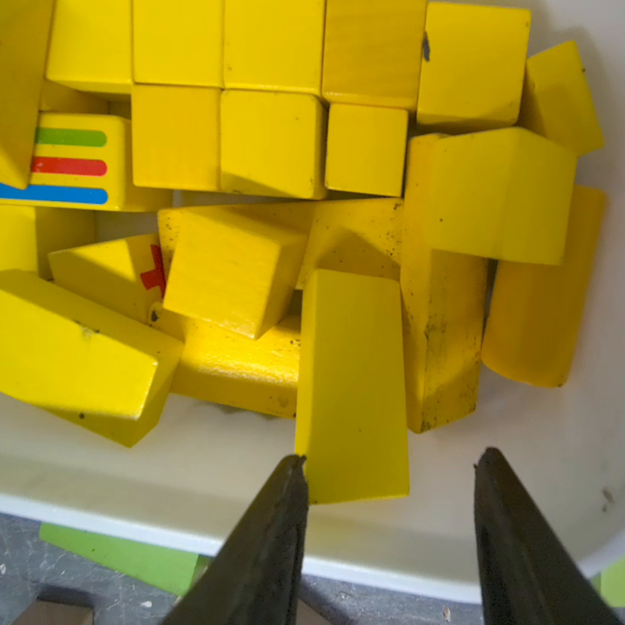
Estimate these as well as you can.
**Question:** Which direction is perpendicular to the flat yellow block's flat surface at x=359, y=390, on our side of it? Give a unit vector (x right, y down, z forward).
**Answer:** (0.27, -0.22, -0.94)

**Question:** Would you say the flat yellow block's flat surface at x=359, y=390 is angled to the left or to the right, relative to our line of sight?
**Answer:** right

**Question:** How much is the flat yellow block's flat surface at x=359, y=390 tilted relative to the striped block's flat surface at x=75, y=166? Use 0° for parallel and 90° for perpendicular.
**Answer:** 38 degrees

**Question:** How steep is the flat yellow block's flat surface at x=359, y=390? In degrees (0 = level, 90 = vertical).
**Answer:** 40 degrees

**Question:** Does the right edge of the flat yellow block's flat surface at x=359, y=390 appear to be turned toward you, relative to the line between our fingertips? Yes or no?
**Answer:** no

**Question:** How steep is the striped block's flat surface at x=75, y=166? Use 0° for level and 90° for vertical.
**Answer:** 1 degree

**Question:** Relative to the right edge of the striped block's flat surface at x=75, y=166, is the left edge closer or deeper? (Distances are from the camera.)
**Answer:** deeper

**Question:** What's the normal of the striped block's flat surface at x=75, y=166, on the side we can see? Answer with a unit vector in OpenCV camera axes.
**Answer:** (-0.22, 0.22, -0.95)

